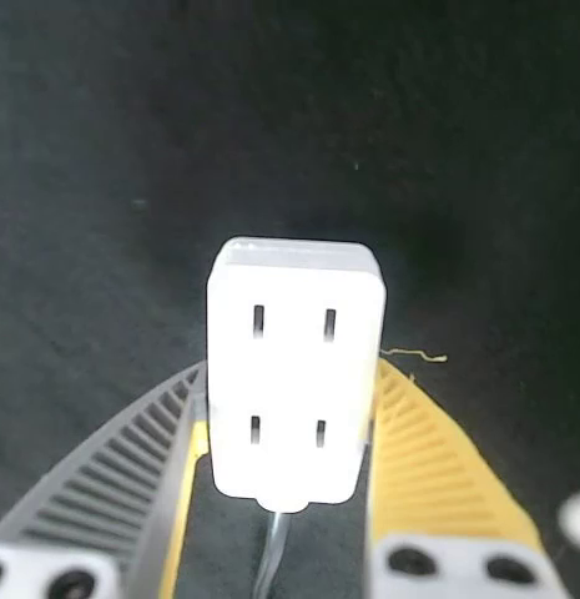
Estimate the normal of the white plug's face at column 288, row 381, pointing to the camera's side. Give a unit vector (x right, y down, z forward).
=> (-0.02, 0.37, -0.93)
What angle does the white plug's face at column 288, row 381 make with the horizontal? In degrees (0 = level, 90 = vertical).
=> 2 degrees
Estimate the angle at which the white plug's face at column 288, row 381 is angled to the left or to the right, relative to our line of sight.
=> 1 degree to the left
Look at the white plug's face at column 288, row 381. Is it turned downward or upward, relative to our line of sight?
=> downward
